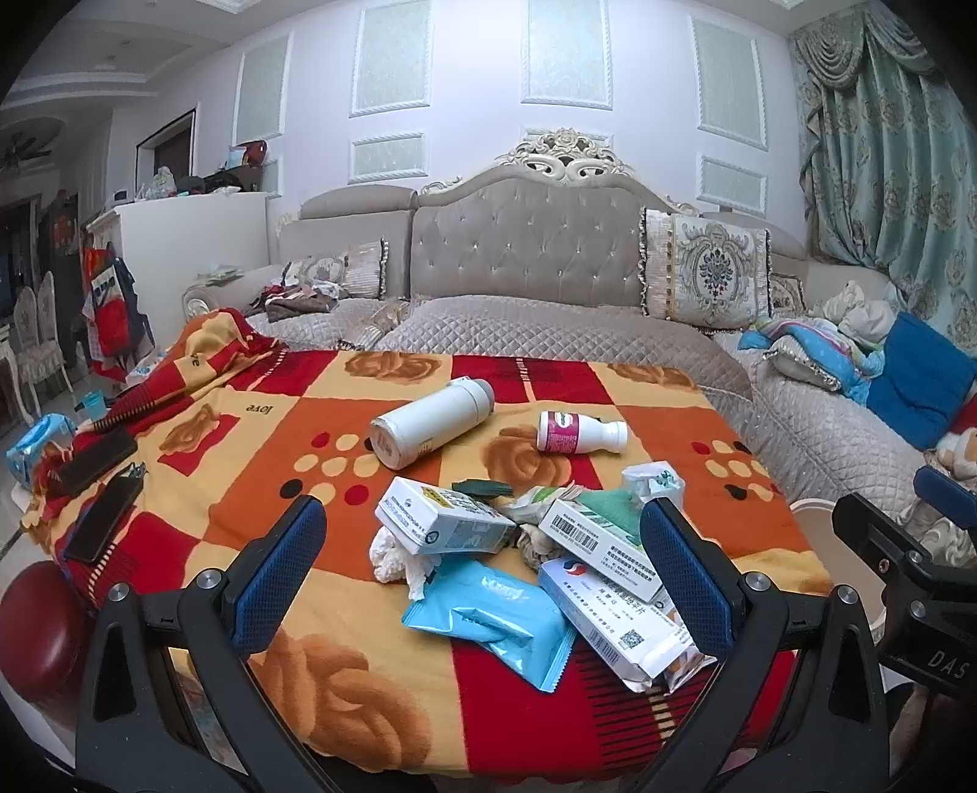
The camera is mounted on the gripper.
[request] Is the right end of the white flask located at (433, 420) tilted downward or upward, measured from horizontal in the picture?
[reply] upward
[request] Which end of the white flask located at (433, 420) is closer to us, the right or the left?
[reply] the left end
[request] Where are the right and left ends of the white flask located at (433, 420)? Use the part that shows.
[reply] (491, 386) and (375, 455)
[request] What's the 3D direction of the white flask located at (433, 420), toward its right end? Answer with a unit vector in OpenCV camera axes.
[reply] x=0.61, y=-0.38, z=0.69
